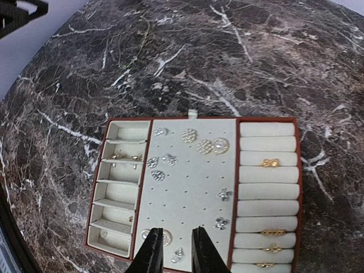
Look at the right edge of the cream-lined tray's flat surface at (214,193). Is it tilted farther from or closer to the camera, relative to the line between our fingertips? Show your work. Normal (right, down, forward): x=-0.22, y=-0.37, z=-0.90
Line between the fingertips: x=1.00, y=-0.01, z=0.02
Result: Closer
